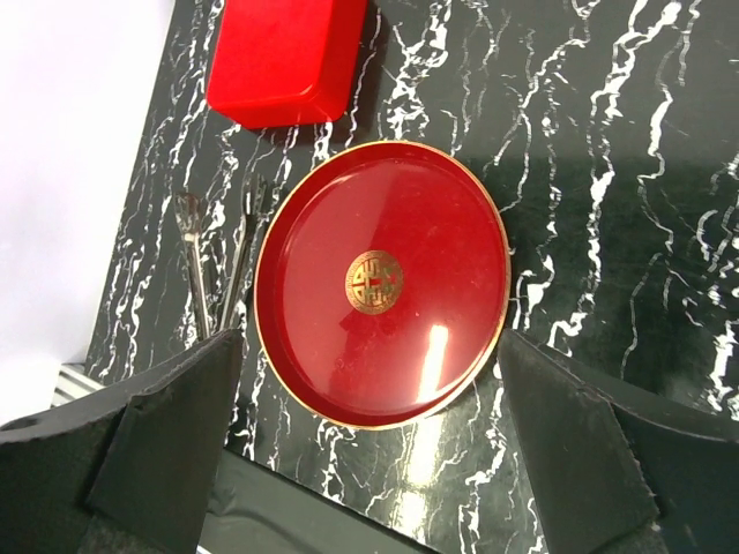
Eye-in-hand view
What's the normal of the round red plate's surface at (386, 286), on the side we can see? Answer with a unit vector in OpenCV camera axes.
[-0.50, -0.15, -0.85]
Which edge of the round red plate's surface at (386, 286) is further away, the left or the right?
Left
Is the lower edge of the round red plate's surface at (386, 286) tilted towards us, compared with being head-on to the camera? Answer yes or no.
Yes
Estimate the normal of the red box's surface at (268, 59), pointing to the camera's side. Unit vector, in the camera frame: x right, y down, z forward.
[-0.50, -0.16, -0.85]
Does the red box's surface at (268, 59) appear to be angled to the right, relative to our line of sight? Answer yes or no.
No
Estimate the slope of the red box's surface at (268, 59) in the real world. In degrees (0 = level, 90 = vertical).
1 degree
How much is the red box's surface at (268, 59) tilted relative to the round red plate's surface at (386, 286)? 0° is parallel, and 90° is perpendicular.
0 degrees
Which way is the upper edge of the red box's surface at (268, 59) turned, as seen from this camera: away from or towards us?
Away
